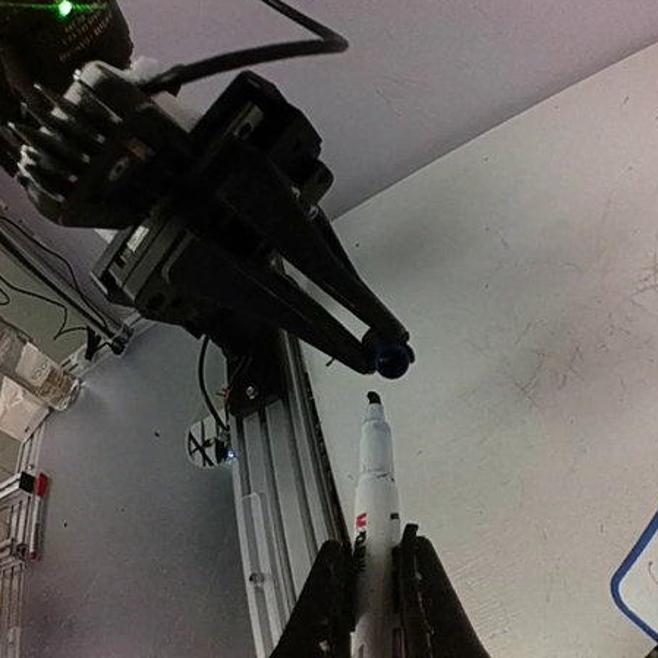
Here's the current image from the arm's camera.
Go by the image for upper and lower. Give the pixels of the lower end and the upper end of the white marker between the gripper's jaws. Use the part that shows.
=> (372, 657) and (379, 393)
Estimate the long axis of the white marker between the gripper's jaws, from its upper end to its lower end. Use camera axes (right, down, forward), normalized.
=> (-0.10, 0.43, -0.90)
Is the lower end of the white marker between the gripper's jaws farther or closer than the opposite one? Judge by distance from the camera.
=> closer
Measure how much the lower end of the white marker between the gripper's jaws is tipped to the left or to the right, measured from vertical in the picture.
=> 2 degrees to the left
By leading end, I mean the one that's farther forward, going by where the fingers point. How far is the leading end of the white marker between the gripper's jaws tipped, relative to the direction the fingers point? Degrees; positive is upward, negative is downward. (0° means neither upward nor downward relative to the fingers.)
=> -4
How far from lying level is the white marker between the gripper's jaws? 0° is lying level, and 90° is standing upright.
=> 23 degrees
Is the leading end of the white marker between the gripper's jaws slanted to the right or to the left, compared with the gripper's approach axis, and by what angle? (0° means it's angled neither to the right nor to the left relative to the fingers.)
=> 2 degrees to the right
